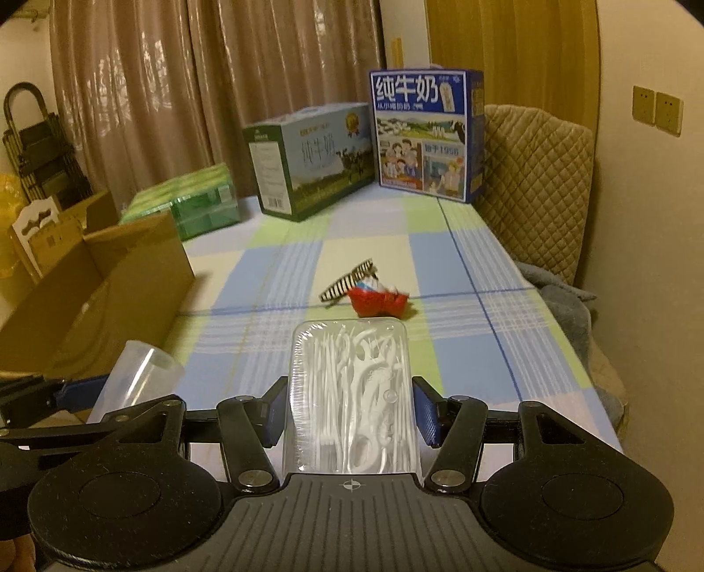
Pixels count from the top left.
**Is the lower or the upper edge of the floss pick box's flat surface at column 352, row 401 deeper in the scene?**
the upper edge

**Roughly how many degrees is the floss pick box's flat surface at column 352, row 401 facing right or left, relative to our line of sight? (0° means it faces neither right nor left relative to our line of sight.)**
left by 2 degrees

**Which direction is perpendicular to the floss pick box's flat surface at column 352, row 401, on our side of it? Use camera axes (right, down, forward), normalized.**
(-0.04, -0.66, -0.75)

